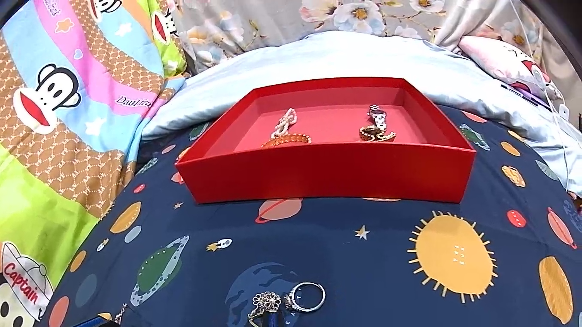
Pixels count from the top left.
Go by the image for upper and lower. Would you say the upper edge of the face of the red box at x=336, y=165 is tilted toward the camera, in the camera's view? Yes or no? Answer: Yes
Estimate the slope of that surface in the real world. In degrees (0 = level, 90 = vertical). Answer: 89 deg
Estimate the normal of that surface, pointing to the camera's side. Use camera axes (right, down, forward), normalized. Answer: [-0.16, 0.56, -0.81]
